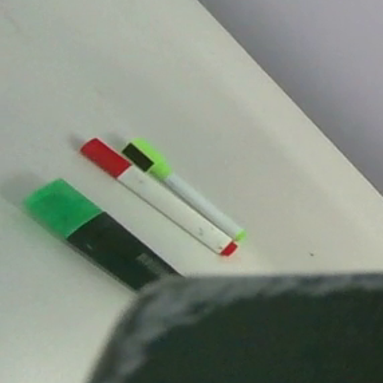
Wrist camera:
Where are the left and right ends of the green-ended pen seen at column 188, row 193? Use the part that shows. column 129, row 144 and column 243, row 238
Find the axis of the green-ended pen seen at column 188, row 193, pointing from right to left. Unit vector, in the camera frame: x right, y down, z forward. (-0.71, -0.70, 0.10)
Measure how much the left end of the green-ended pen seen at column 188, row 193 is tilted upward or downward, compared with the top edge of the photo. Up by 40°
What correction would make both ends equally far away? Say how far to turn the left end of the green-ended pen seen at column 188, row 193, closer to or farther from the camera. Turn it closer to the camera by 6°
